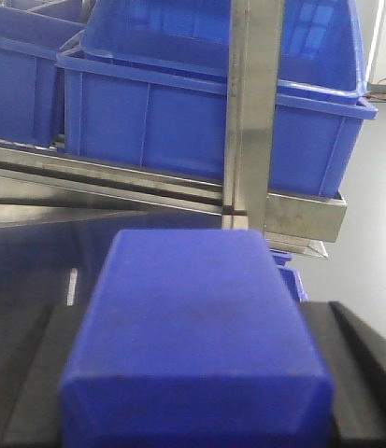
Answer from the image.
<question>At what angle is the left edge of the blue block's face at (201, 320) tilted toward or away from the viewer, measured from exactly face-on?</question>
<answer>1° away.</answer>
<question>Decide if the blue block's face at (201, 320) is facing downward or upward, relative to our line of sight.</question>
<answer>Up.</answer>
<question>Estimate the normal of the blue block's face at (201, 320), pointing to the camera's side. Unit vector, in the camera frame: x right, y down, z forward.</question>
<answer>(-0.02, -0.91, -0.42)</answer>
